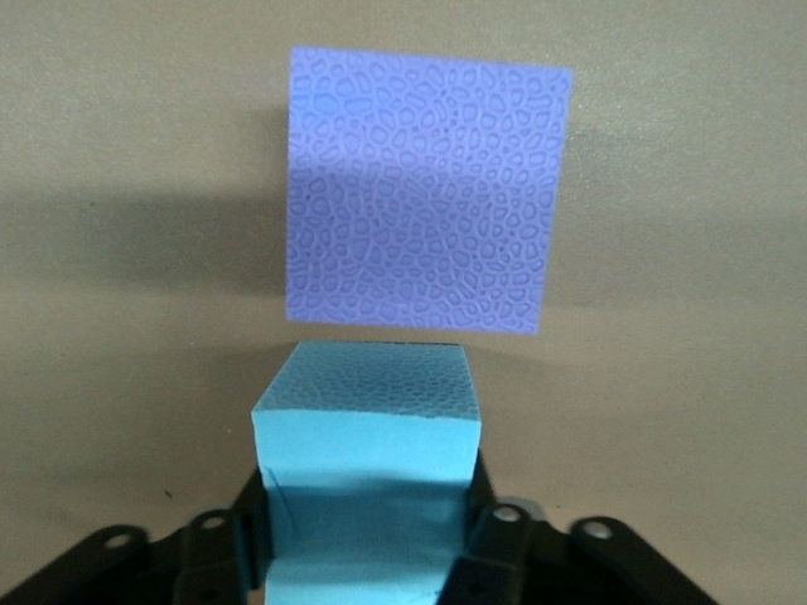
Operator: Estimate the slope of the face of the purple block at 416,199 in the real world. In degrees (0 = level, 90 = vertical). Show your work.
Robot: Normal (right, down, forward): x=0.02, y=0.25, z=-0.97
Up: x=0.02, y=0.24, z=-0.97
Result: 1°
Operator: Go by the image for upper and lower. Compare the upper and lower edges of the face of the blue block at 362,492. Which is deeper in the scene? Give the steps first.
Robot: Normal (right, down, forward): x=0.00, y=0.18, z=-0.98
Result: Lower
